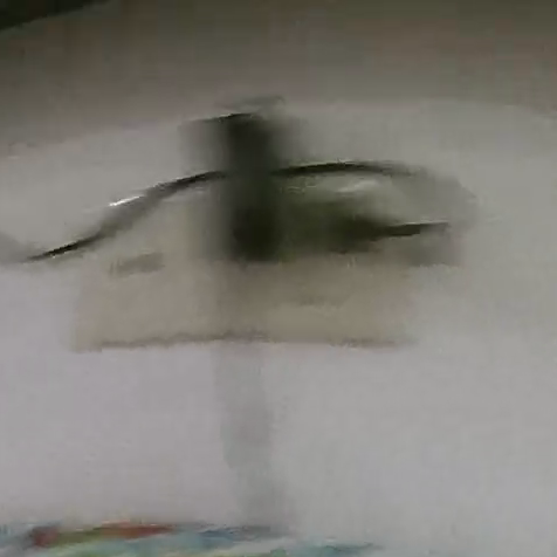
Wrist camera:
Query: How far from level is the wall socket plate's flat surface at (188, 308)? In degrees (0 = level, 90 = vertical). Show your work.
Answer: Normal (right, down, forward): x=-0.21, y=0.11, z=-0.97
Up: x=-0.05, y=-1.00, z=-0.07
Result: 88 degrees
